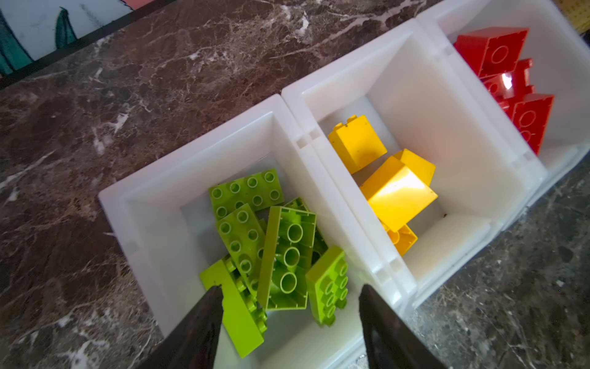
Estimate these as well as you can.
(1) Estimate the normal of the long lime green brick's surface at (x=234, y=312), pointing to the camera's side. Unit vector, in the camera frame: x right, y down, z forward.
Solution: (0.11, -0.19, -0.98)
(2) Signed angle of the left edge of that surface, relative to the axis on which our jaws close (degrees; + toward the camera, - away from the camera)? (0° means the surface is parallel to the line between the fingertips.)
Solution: 4
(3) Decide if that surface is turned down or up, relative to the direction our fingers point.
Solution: up
